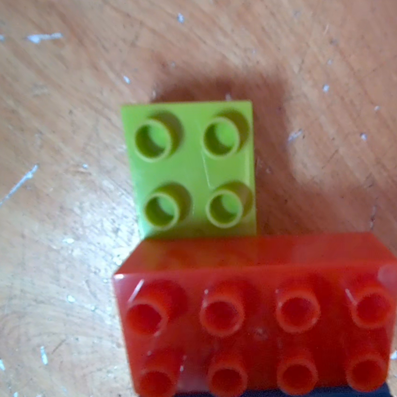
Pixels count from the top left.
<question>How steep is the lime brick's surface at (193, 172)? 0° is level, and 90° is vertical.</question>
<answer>4°</answer>
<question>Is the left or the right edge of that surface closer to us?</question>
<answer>the right edge</answer>
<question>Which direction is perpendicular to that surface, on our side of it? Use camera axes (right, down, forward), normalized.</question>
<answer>x=-0.14, y=0.17, z=-0.98</answer>
